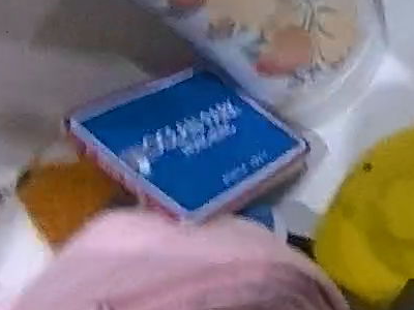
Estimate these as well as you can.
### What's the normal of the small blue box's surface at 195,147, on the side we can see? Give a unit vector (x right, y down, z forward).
(0.22, -0.73, -0.65)

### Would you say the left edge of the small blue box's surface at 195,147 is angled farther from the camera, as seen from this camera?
No.

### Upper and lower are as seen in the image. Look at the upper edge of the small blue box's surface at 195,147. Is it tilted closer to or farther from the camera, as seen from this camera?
Farther.

